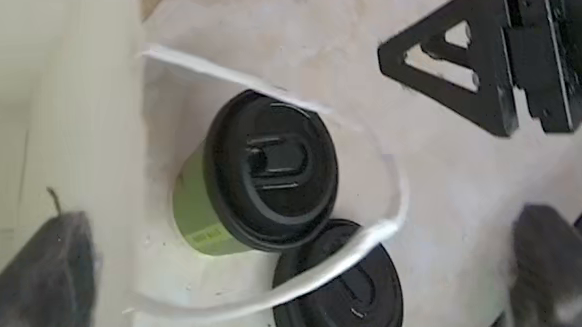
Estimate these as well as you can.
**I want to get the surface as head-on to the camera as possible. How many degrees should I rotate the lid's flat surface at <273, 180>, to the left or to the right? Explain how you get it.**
Normal (right, down, forward): [0.50, -0.24, -0.83]
Result: turn it left by 30 degrees

